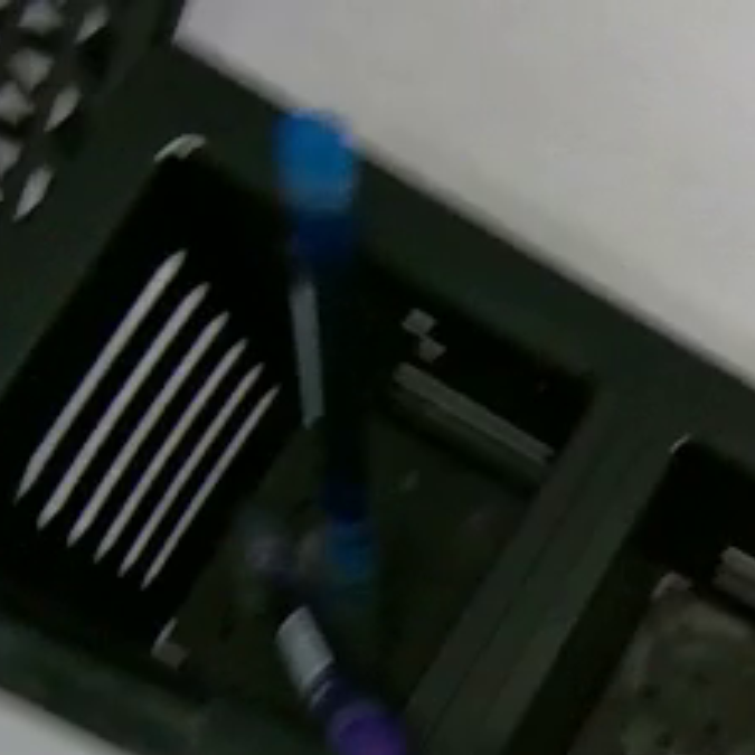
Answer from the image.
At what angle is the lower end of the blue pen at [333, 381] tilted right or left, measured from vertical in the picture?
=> Right by 5 degrees
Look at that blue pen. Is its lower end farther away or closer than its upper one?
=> Farther away
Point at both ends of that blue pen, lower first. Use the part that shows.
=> [355, 622] and [308, 112]
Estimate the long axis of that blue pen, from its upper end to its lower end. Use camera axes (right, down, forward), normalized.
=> x=0.00, y=0.71, z=0.70
